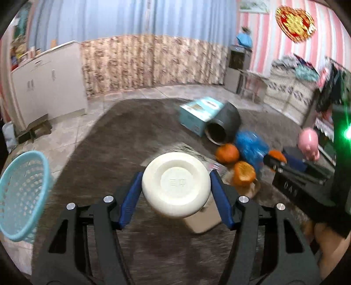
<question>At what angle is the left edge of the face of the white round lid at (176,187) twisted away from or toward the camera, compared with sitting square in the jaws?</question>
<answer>4 degrees toward</answer>
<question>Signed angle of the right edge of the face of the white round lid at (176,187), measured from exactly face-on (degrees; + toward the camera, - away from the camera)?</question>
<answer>-6</answer>
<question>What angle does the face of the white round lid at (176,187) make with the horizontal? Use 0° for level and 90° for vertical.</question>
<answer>16 degrees</answer>
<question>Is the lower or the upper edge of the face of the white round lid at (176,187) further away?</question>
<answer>upper</answer>
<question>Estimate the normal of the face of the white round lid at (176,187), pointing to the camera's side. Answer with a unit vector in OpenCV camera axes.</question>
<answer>x=0.09, y=-0.54, z=-0.84</answer>
